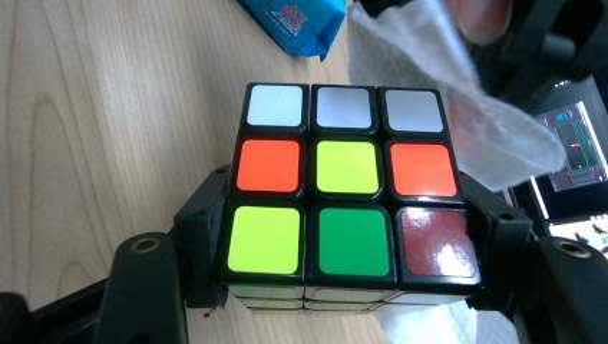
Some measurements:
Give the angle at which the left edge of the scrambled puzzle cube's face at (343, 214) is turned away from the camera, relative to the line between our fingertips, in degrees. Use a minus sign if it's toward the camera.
2
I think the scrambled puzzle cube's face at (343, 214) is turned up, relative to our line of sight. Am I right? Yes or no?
Yes.
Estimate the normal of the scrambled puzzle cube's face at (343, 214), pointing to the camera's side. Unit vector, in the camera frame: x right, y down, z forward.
(-0.02, -0.50, -0.86)
